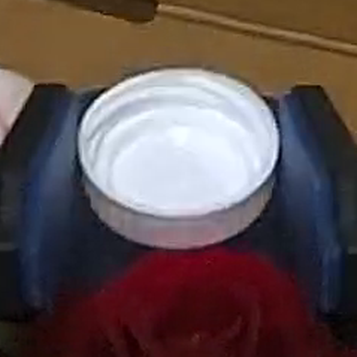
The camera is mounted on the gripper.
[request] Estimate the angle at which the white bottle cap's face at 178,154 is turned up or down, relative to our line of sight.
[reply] 24° up.
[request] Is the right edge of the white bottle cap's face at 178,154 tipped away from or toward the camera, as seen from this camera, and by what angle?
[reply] 2° away.
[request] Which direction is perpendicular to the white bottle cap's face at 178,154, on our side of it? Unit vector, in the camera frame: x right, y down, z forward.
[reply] x=0.03, y=-0.39, z=-0.92
